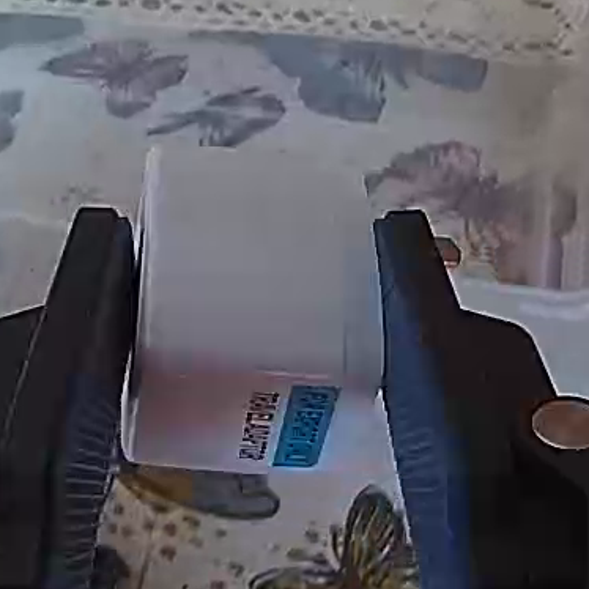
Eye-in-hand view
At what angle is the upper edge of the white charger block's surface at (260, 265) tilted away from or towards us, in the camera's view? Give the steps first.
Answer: Normal (right, down, forward): (0.16, -0.52, -0.84)
Result: Away from us by 33°
